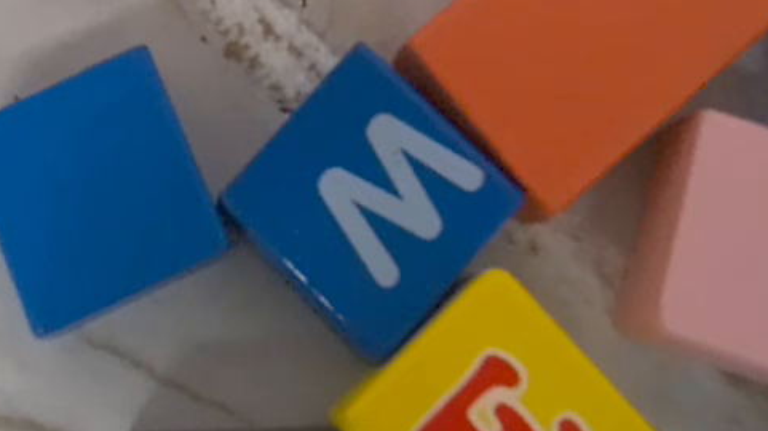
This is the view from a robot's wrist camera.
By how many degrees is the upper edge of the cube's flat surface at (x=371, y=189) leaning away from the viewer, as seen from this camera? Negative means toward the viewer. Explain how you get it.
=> Normal (right, down, forward): [0.12, -0.09, -0.99]
Result: 6
